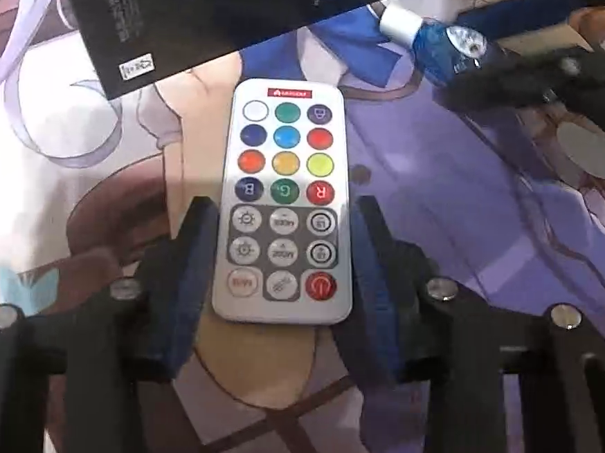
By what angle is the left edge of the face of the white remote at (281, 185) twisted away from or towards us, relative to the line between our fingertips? 3° towards us
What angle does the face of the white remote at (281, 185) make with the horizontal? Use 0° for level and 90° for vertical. 2°
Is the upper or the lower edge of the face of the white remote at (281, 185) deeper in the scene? the upper edge
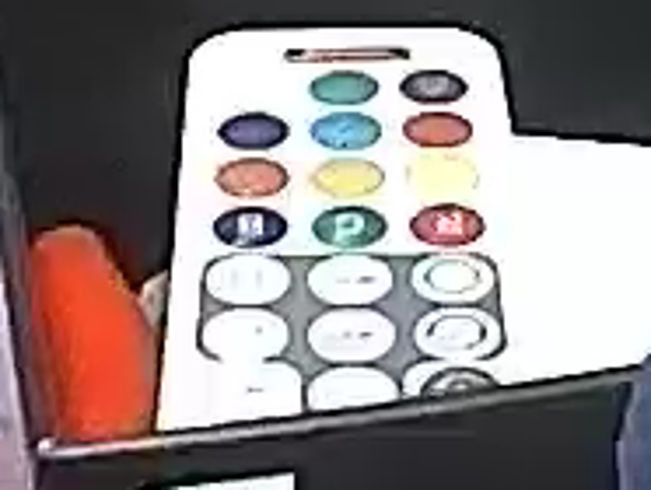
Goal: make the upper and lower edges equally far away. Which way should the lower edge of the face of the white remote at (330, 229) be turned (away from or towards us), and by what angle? turn it 55° away from us
